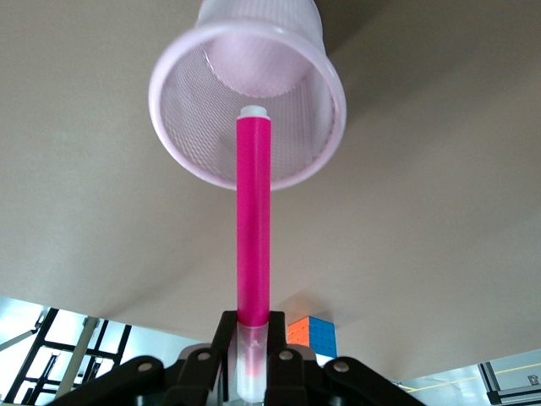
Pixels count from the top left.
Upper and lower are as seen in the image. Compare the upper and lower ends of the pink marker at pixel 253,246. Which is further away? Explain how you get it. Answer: Ends: upper 254,106; lower 252,402
Axis, lower to upper (right, down, forward): [0.02, -0.99, -0.13]
Result: Lower
